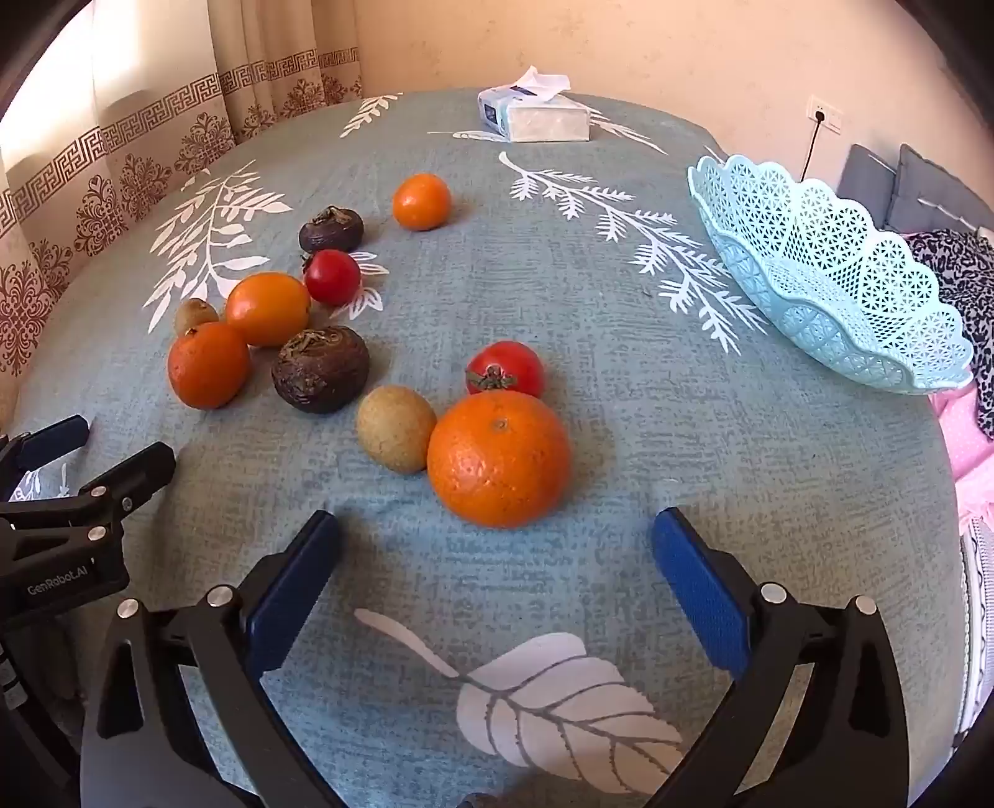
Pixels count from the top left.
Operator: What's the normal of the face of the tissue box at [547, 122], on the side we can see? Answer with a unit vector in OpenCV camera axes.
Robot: (0.25, 0.75, -0.62)
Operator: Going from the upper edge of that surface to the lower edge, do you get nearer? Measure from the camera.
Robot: nope
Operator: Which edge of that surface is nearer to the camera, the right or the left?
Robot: the left edge
